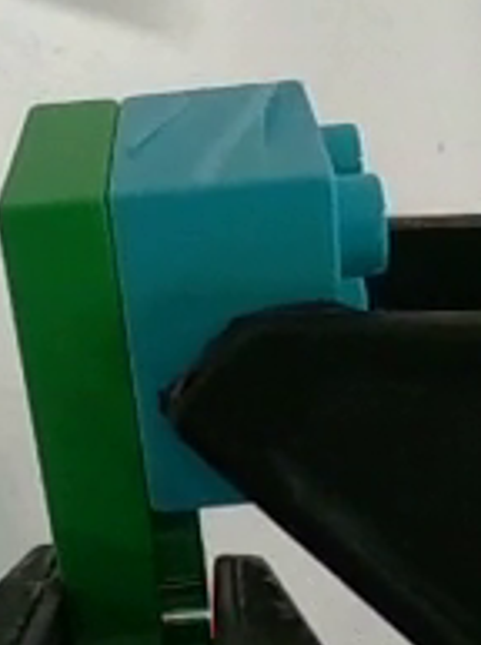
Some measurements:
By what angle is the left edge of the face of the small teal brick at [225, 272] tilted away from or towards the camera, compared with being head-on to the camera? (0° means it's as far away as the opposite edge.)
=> 1° towards.
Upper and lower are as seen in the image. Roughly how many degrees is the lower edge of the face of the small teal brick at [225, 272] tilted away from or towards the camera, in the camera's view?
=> 19° away.
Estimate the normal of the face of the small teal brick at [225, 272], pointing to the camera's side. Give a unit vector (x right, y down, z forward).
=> (0.02, 0.37, -0.93)
